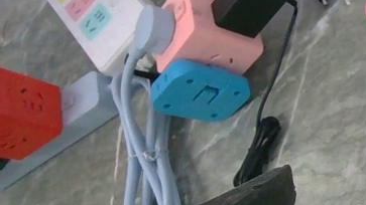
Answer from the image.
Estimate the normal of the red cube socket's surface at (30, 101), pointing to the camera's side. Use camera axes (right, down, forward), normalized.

x=0.66, y=-0.45, z=-0.60

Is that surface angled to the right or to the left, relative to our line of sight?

To the right

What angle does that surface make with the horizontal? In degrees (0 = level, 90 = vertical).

87 deg

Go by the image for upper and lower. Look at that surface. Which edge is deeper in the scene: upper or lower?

The upper edge

